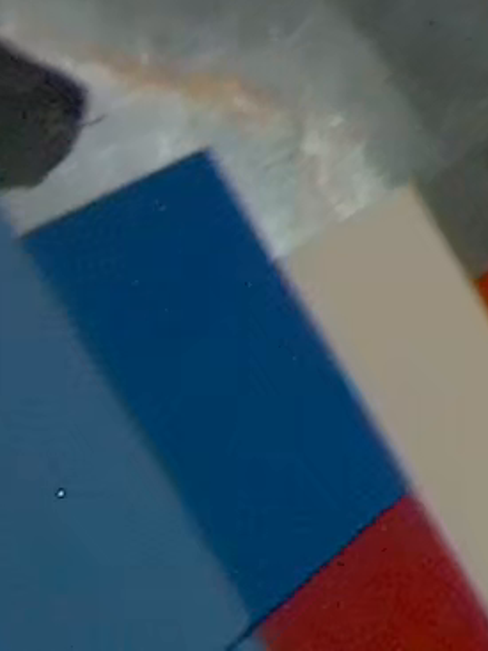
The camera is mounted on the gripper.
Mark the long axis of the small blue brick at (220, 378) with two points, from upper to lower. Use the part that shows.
(107, 191) and (333, 563)

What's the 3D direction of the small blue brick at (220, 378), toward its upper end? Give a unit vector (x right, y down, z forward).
[-0.53, -0.85, 0.03]

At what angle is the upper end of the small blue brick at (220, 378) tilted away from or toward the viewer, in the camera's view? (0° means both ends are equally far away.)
1° away from the viewer

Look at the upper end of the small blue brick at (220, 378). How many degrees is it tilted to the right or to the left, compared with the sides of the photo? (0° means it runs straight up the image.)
31° to the left

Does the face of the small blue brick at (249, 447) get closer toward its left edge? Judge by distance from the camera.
yep

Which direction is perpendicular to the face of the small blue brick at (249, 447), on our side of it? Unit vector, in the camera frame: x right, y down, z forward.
[0.51, -0.31, -0.80]

